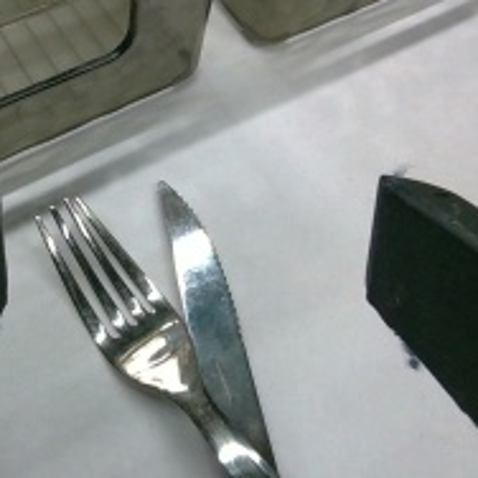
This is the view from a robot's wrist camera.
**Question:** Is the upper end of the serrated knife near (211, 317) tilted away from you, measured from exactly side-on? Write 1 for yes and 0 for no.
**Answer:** 1

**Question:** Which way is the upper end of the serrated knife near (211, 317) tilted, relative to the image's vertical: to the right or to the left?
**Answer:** To the left.

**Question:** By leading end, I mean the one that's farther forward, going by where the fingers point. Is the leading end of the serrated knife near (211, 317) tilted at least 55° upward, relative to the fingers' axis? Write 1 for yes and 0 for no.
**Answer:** 0

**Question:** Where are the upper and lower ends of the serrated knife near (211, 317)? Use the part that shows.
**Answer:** (168, 181) and (260, 471)

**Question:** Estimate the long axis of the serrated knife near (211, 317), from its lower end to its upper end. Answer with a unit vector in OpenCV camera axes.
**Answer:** [-0.32, -0.89, 0.33]

